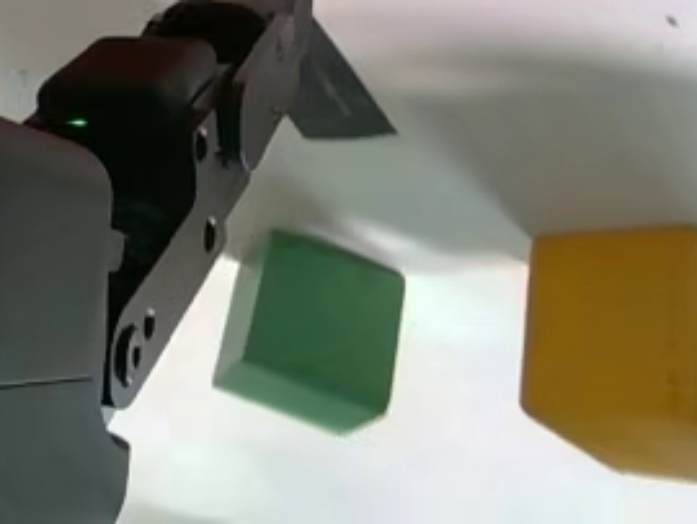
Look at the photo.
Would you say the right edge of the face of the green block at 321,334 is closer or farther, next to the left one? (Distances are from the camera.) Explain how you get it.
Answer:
Normal (right, down, forward): (0.54, -0.12, -0.83)
Result: Farther
